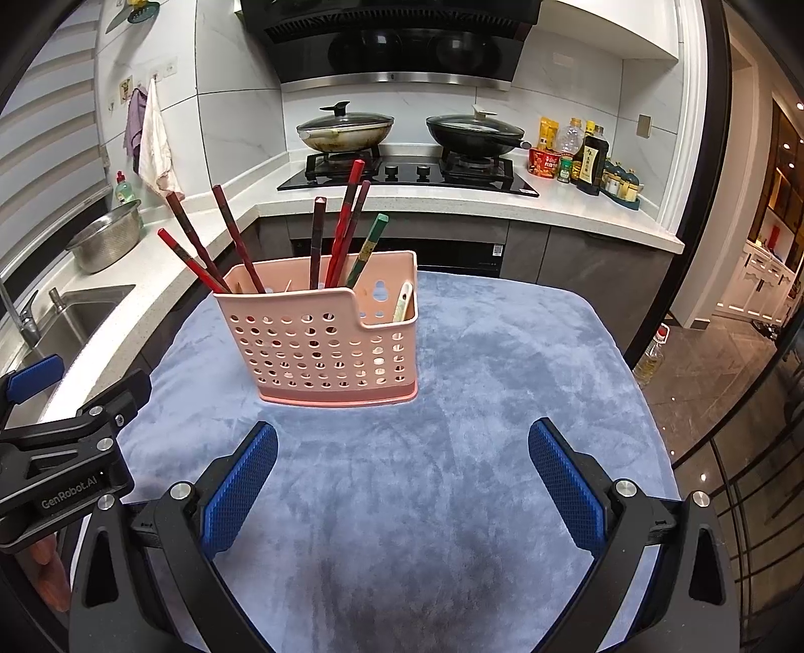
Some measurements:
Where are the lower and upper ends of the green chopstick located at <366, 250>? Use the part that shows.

<348, 287> and <385, 214>

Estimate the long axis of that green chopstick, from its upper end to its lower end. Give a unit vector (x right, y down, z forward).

(-0.43, 0.55, 0.72)

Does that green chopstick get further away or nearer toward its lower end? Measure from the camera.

further away

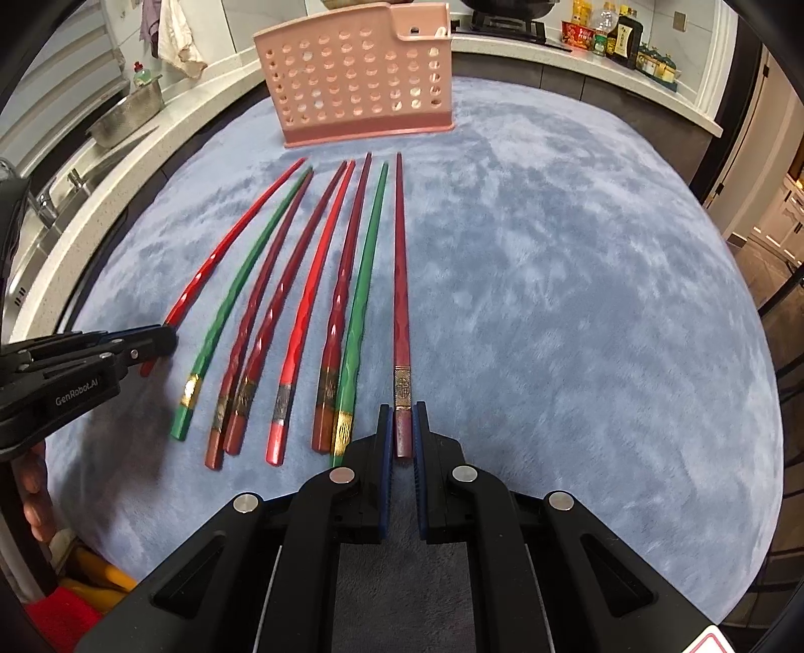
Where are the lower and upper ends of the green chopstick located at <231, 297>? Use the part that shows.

<176, 439> and <311, 166>

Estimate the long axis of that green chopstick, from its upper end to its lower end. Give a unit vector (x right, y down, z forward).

(-0.19, 0.86, -0.48)

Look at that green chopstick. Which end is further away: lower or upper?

the upper end

